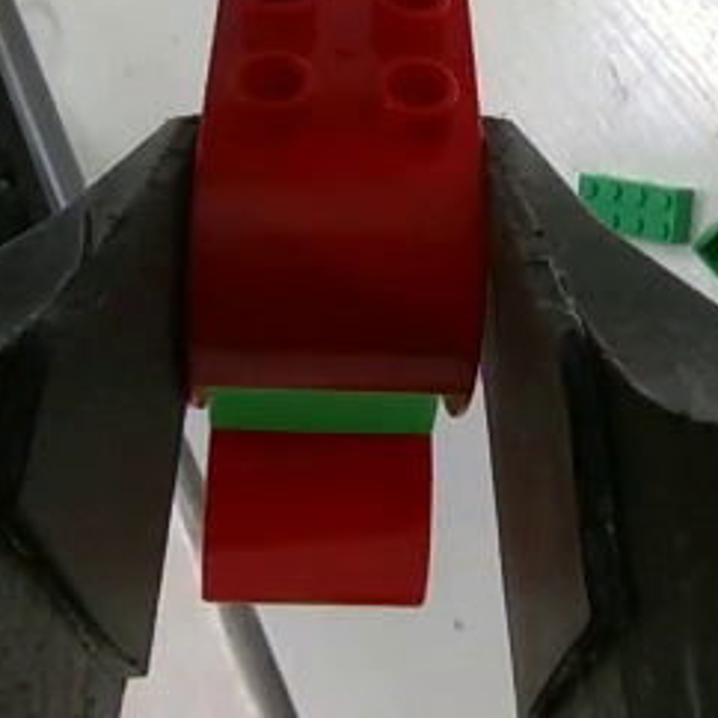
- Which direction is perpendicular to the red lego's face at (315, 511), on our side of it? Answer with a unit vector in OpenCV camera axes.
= (0.04, 0.40, -0.92)
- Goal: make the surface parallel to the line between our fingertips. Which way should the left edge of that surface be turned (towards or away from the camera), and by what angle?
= turn it away from the camera by 4 deg
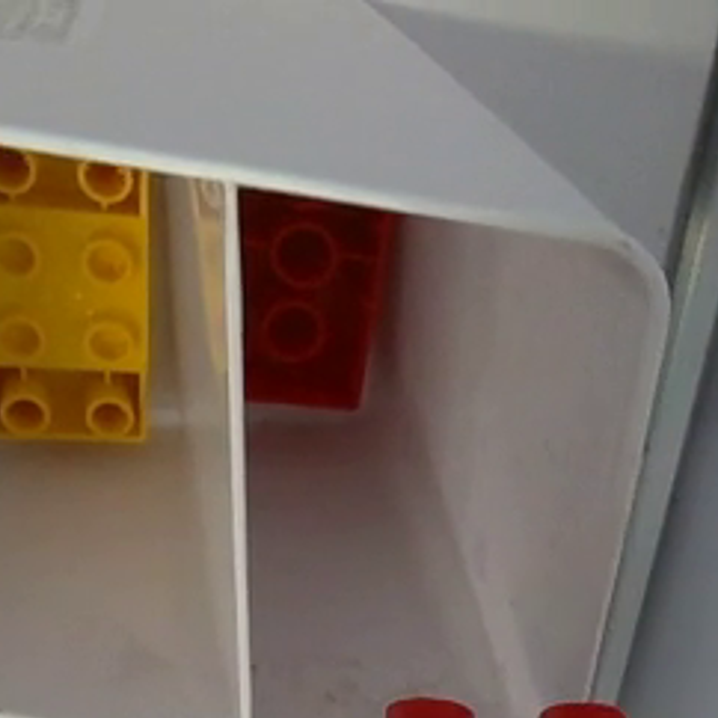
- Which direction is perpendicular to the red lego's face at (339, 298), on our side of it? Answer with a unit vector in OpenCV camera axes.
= (0.16, 0.40, -0.90)
